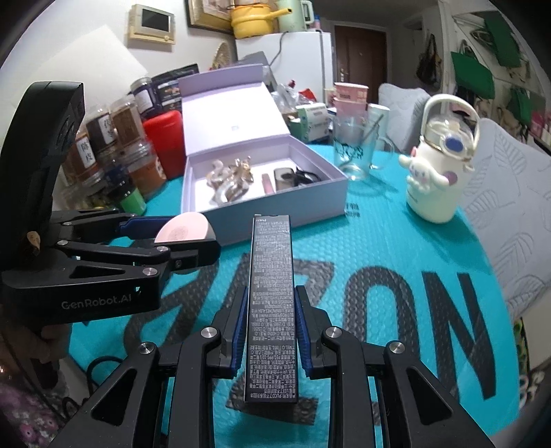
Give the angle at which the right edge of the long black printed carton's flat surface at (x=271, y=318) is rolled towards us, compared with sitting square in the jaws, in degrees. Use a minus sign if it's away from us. 3
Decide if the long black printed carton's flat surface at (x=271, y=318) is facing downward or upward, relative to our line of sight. up
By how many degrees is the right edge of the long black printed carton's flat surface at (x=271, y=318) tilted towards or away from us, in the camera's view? 3 deg towards
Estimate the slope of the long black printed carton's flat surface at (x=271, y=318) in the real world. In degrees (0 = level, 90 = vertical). 8 deg
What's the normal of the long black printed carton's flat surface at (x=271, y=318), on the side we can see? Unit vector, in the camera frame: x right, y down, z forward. (-0.03, -0.67, -0.74)
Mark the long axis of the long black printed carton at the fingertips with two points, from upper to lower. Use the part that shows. (x=270, y=215) and (x=271, y=403)
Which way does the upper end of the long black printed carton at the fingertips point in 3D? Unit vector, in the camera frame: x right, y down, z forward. (-0.02, -0.74, 0.67)
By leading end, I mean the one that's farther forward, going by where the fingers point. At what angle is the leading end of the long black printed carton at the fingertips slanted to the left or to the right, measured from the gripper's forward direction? 0 deg
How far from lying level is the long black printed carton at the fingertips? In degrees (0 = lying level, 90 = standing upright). 8 deg
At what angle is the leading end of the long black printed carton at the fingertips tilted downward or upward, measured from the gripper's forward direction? 36 deg up
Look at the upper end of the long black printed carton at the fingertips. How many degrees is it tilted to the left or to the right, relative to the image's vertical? 0 deg
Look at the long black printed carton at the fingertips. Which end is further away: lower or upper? upper
